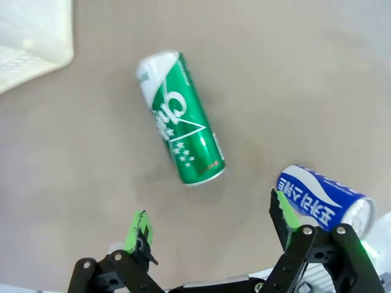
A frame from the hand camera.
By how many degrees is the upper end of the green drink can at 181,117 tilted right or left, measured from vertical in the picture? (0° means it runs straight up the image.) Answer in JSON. {"direction": "left", "degrees": 23}
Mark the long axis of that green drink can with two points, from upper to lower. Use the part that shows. 155,54 and 207,180
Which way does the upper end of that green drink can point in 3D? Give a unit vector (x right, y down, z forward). [-0.38, -0.91, -0.15]
